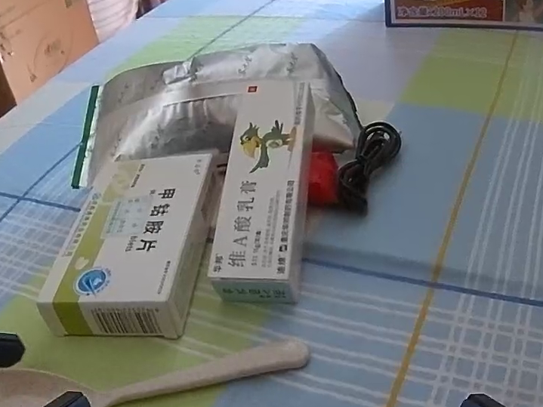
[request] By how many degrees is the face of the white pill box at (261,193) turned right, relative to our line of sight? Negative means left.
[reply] -14
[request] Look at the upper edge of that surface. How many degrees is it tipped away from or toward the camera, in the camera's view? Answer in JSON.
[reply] {"direction": "away", "degrees": 35}
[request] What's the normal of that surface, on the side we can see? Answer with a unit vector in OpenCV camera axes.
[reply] x=-0.18, y=-0.54, z=-0.82
